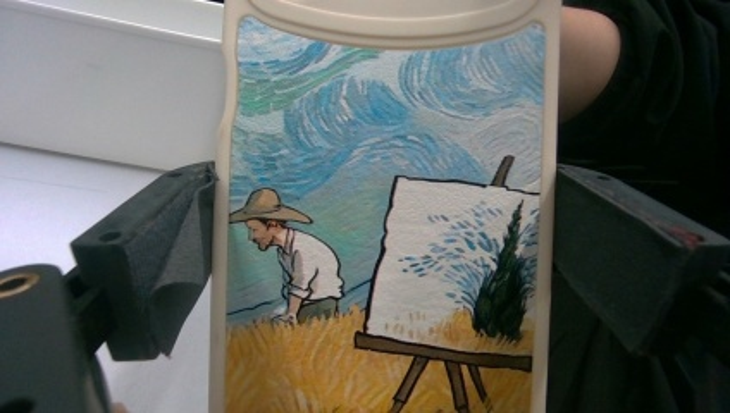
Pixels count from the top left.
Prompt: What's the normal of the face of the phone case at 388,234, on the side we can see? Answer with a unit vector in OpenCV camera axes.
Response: x=-0.01, y=-0.08, z=-1.00

